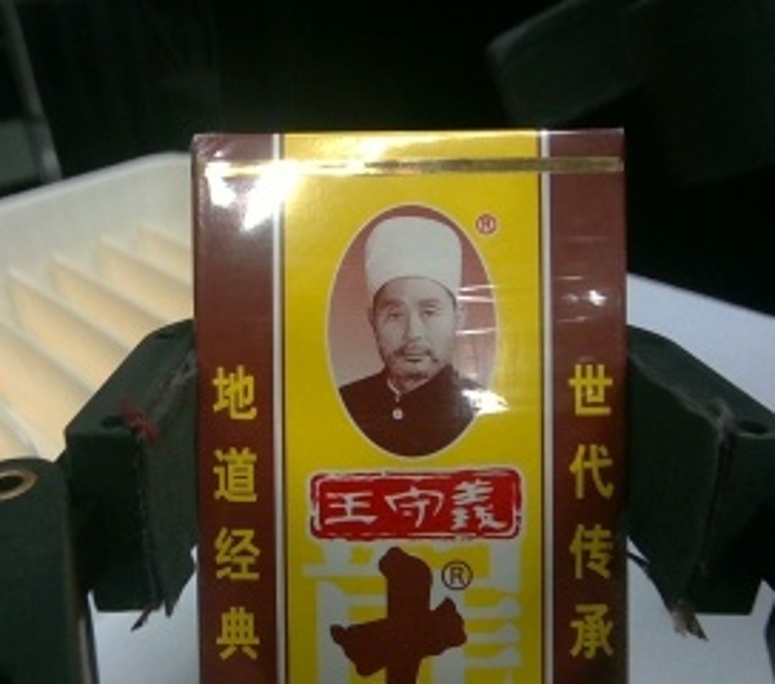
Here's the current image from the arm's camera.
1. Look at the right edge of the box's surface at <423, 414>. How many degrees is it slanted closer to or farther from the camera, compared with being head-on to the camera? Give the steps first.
Normal (right, down, forward): [0.06, 0.01, -1.00]
Result: 7° farther from the camera
